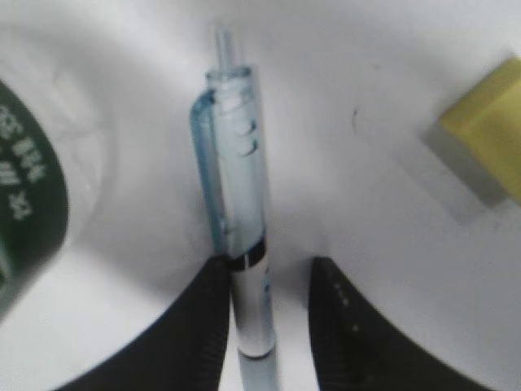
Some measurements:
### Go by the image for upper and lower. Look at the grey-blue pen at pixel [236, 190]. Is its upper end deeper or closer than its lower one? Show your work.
Ends: upper [214, 25]; lower [258, 356]
Axis, lower to upper (right, down, forward): (-0.11, -0.93, -0.34)
Result: closer

